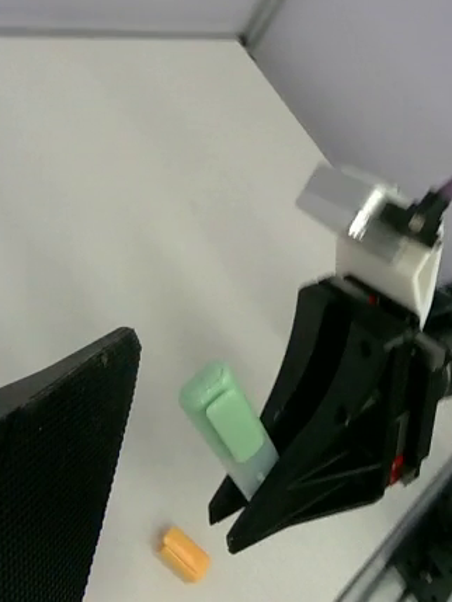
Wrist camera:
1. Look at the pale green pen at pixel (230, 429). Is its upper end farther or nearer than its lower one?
Nearer
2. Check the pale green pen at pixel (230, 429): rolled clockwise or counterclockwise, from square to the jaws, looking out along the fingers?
Counterclockwise
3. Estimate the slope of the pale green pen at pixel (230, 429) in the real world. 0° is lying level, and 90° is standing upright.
39°
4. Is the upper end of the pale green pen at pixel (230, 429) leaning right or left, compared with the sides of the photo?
Left
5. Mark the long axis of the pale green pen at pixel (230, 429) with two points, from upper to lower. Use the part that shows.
(193, 375) and (268, 485)
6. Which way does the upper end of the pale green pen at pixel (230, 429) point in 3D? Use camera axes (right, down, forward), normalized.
x=-0.38, y=-0.70, z=-0.61
